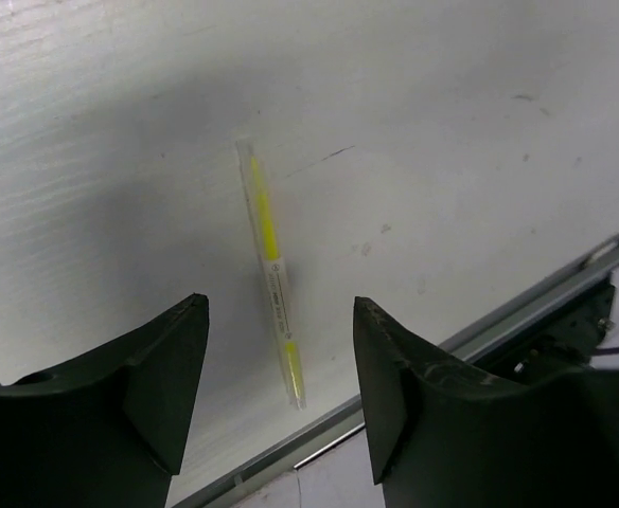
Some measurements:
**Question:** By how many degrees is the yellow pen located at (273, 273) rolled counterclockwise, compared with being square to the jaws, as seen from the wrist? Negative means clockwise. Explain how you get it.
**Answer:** Ends: upper (247, 139); lower (300, 408)
Axis, lower to upper (right, down, forward): x=-0.12, y=-0.85, z=-0.51
Fingers: x=-0.02, y=-0.77, z=0.64
Result: 8

